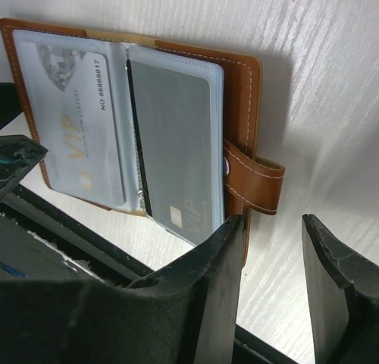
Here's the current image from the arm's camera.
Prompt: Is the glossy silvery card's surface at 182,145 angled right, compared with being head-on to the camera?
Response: no

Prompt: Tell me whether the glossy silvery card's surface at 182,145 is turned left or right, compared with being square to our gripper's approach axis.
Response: left

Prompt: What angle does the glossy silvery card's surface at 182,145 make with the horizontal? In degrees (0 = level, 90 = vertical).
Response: 11 degrees

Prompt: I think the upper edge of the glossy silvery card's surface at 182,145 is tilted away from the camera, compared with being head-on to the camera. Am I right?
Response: no

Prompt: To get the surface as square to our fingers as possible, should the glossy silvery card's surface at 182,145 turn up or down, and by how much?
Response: turn it down by 26 degrees

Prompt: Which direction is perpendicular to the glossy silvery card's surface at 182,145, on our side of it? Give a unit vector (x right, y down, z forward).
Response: x=-0.70, y=0.36, z=-0.62

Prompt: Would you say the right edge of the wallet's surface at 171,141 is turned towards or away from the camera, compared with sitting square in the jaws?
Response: towards

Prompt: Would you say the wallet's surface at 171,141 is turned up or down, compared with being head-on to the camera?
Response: down

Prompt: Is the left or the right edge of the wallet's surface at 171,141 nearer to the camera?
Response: right

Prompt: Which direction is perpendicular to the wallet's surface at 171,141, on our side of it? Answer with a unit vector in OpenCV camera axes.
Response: x=-0.66, y=0.38, z=-0.64

